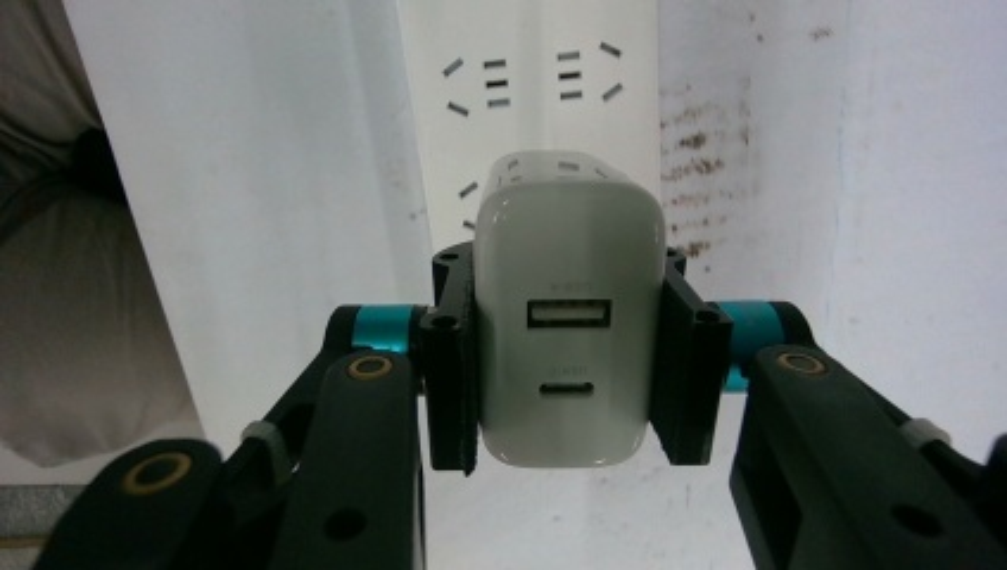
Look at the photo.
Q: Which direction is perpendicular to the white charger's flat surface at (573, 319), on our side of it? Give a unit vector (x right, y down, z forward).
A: [0.01, 0.28, -0.96]
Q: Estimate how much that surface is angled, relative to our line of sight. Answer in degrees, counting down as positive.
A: 20
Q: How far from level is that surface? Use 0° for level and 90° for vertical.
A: 2 degrees
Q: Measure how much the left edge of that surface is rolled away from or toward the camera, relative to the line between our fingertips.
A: 0 degrees
